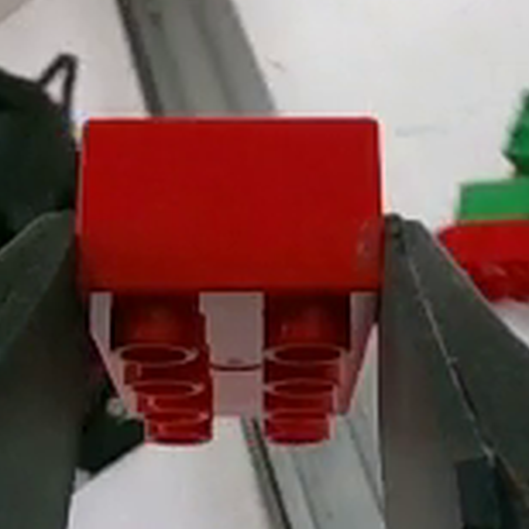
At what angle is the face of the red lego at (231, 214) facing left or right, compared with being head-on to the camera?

2° left

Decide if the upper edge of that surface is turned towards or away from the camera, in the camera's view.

Away

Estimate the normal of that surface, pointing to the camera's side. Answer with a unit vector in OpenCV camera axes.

(-0.01, -0.27, -0.96)

